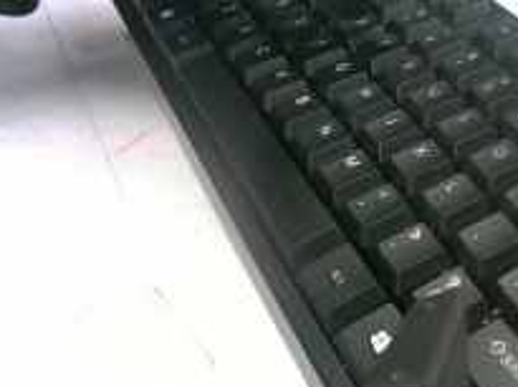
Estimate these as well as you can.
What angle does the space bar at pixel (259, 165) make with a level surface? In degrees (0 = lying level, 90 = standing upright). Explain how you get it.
Ends: upper (191, 59); lower (318, 257)
Axis, lower to upper (right, down, forward): (-0.29, -0.54, 0.79)
Up: (-0.33, -0.71, -0.62)
Result: 1°.
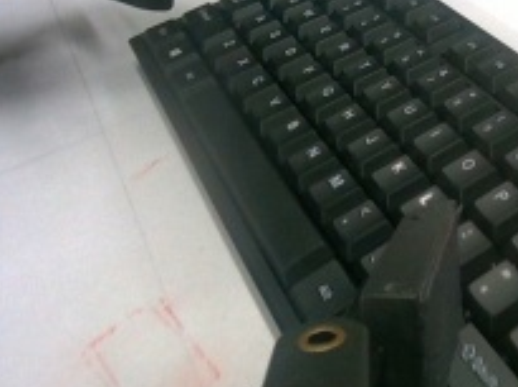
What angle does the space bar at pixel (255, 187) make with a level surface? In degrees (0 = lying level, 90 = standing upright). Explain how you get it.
Ends: lower (311, 276); upper (195, 90)
Axis, upper to lower (right, down, forward): (0.31, 0.55, -0.77)
Up: (-0.37, -0.67, -0.64)
Result: 1°.
